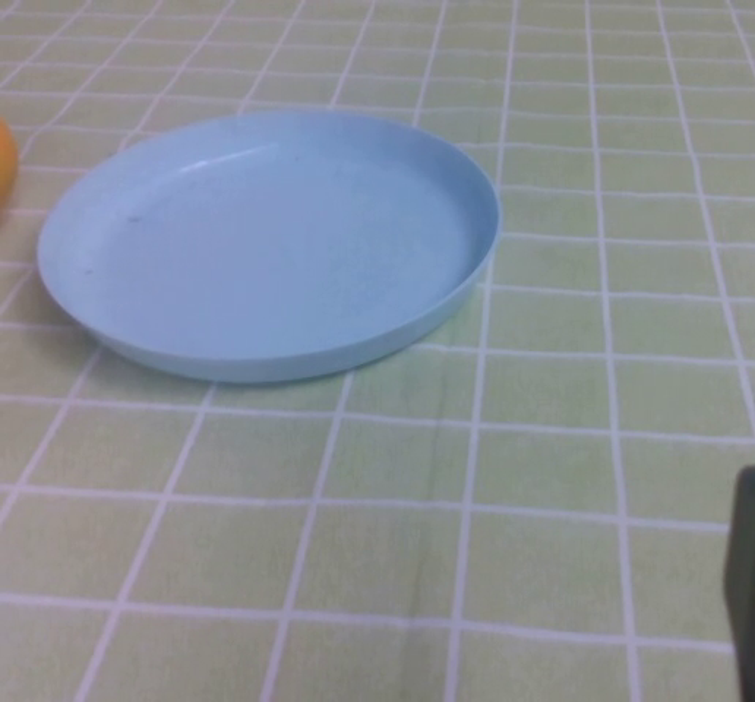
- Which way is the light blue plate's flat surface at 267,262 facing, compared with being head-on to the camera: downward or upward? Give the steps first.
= Normal (right, down, forward): [-0.05, -0.72, -0.69]
Result: upward
